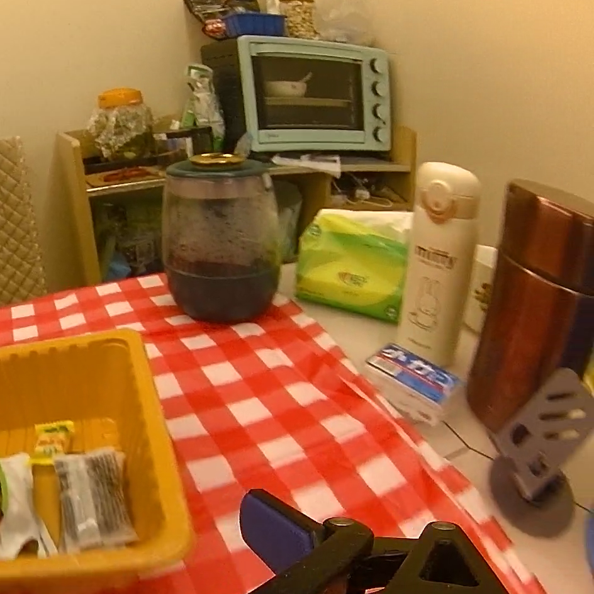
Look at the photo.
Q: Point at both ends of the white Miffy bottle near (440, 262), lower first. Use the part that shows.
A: (422, 360) and (447, 163)
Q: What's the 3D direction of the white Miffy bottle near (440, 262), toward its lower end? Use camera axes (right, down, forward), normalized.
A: (-0.05, 0.91, 0.42)
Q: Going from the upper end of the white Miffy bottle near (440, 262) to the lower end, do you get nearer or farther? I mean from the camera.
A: Farther.
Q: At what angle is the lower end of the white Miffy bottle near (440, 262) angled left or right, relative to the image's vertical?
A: 7° left.
